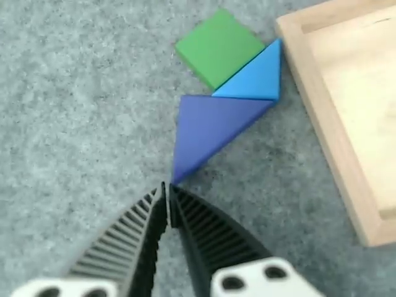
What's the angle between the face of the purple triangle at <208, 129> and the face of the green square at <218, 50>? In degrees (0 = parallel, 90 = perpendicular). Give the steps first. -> Normal (right, down, forward): x=-0.08, y=-0.18, z=-0.98
Other normal: x=-0.11, y=-0.22, z=-0.97
Result: 3 deg
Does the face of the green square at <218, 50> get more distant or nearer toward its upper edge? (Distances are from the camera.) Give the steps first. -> Normal (right, down, forward): x=-0.11, y=-0.22, z=-0.97
Result: More distant
